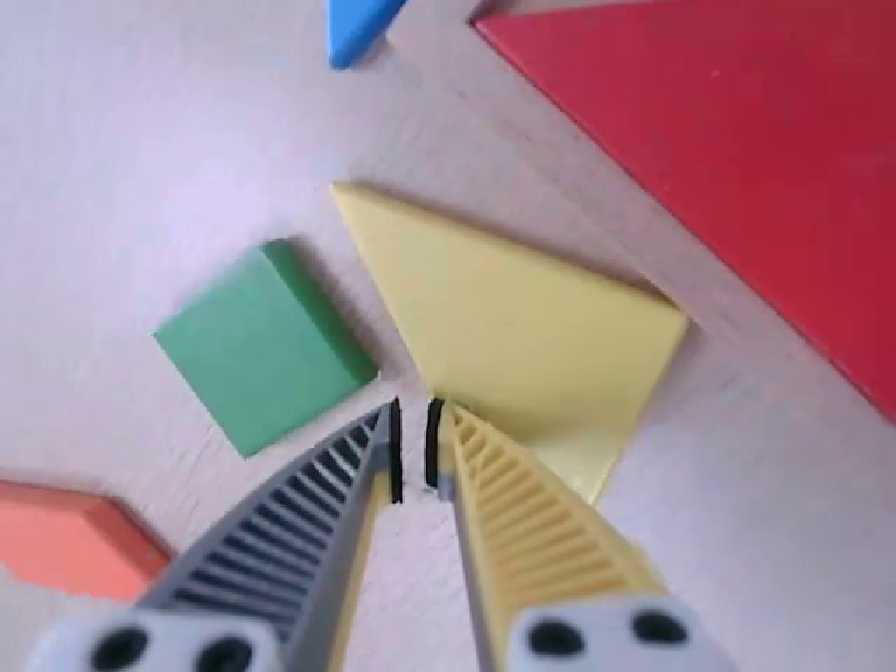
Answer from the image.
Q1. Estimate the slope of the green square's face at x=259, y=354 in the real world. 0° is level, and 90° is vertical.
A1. 2°.

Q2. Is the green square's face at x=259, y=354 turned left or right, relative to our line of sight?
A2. Left.

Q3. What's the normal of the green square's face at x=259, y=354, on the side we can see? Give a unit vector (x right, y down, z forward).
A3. x=-0.22, y=0.26, z=-0.94

